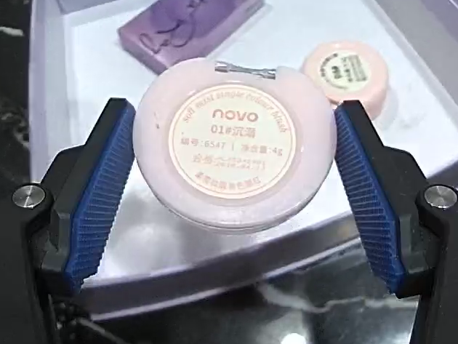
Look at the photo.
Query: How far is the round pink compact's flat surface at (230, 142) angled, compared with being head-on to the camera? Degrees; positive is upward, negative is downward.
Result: 20
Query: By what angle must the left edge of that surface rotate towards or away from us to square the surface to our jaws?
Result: turn it 1° towards us
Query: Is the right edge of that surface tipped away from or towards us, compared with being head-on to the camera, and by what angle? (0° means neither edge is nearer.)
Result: 1° towards
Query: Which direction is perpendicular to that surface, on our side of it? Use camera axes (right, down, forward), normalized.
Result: (-0.02, -0.27, -0.96)
